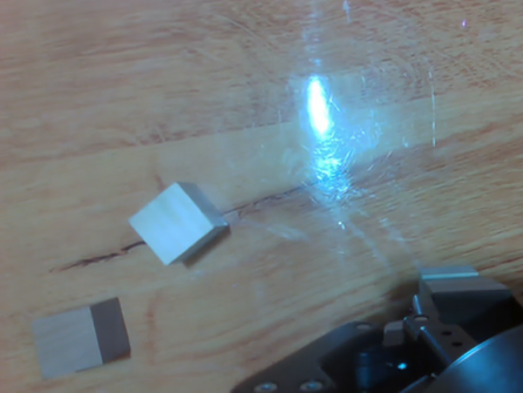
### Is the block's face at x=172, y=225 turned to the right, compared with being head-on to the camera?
No.

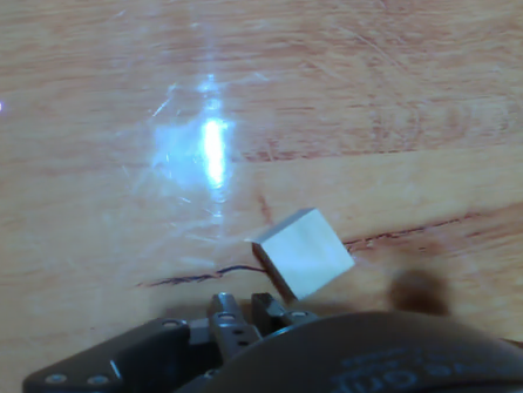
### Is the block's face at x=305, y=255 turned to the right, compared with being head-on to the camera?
Yes.

